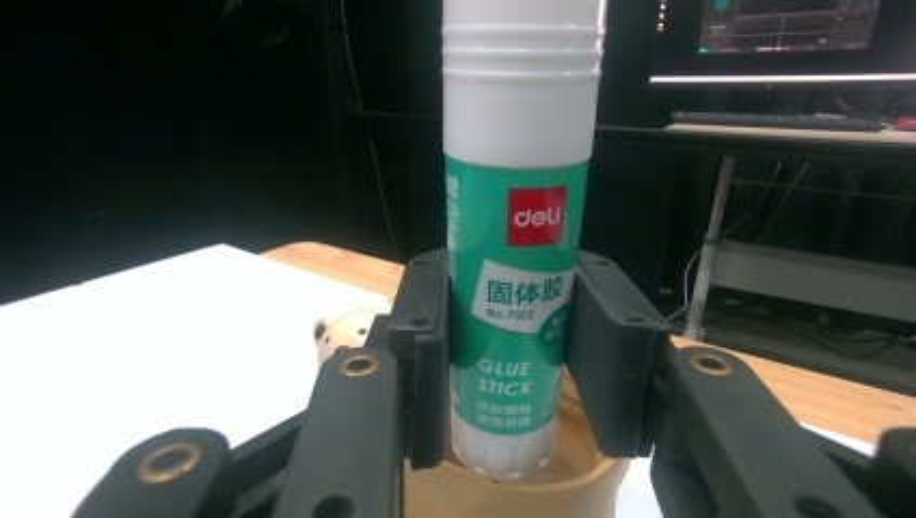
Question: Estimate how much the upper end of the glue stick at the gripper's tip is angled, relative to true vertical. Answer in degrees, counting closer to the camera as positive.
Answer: 1

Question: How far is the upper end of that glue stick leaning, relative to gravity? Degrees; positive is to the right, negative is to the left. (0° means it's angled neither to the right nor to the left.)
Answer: -1

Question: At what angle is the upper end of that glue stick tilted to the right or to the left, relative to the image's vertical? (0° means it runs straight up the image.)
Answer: 2 degrees to the right.

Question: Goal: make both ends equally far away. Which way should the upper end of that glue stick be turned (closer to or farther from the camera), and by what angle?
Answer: Turn it 25 degrees farther from the camera.

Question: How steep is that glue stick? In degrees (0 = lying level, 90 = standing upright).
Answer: 88 degrees.

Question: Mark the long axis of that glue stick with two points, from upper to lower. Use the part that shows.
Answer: [521, 0] and [503, 480]

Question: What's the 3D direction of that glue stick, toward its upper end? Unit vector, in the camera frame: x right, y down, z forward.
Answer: (-0.01, -0.93, -0.36)

